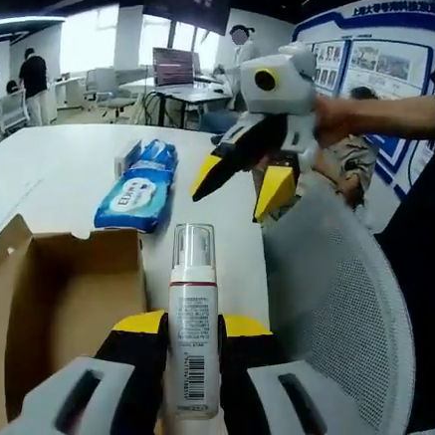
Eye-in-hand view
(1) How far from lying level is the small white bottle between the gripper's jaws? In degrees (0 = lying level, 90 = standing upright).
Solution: 10 degrees.
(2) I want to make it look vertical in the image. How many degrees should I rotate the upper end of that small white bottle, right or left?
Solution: Turn it 1 degree right.
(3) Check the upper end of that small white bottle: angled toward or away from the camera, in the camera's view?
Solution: Away.
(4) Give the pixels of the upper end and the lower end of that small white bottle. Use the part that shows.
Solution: (191, 224) and (196, 419)
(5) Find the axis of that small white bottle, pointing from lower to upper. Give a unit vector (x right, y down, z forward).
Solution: (-0.09, -0.80, 0.59)
